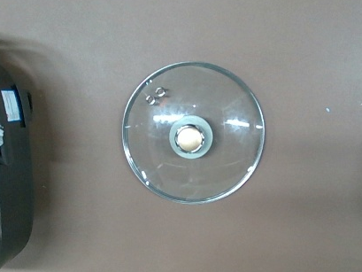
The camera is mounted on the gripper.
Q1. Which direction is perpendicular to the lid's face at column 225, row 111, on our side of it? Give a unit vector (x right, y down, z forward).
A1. [-0.08, 0.10, -0.99]

